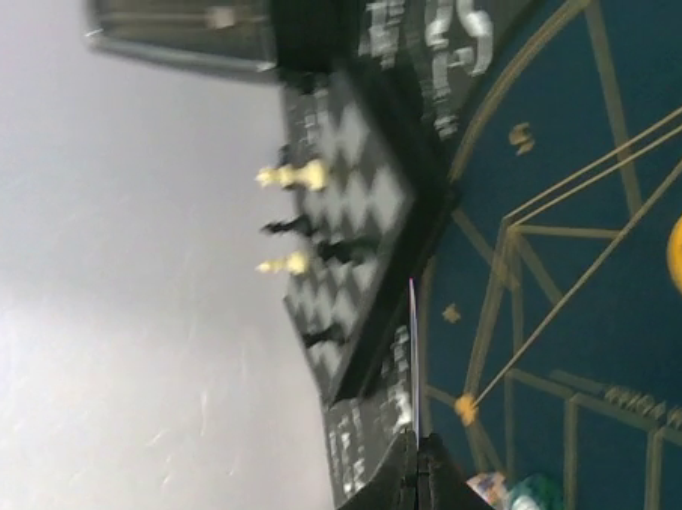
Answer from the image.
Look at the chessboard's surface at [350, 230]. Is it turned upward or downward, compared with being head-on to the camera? downward
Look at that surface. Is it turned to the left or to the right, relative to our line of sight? to the left
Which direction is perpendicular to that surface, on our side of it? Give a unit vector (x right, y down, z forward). (-0.92, 0.12, -0.38)
